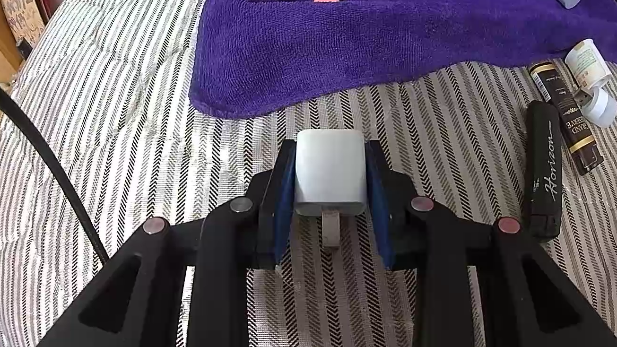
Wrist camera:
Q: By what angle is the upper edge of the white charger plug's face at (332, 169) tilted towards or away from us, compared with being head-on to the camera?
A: 8 degrees away.
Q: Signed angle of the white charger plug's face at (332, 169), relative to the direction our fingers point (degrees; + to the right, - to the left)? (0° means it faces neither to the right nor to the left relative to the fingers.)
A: -6
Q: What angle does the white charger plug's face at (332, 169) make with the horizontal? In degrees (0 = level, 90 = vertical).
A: 13 degrees.
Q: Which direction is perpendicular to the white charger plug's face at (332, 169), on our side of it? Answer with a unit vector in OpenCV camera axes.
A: x=-0.13, y=-0.13, z=-0.98
